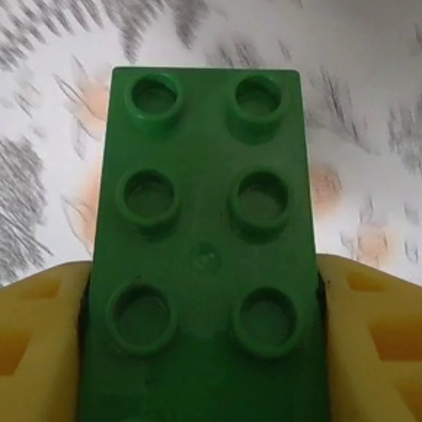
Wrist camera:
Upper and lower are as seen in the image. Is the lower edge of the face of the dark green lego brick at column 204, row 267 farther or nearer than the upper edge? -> nearer
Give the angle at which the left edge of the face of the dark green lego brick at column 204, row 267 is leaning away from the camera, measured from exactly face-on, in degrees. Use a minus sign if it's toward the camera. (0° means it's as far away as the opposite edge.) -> 0
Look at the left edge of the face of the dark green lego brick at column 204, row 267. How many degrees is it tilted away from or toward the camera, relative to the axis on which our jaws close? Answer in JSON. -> {"direction": "away", "degrees": 1}
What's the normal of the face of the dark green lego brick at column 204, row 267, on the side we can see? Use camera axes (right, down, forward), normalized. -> x=0.01, y=-0.23, z=-0.97
